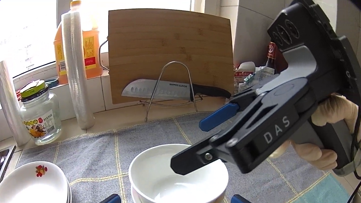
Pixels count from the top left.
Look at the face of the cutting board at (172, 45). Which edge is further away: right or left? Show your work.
Normal (right, down, forward): x=0.37, y=0.08, z=-0.92
Result: right

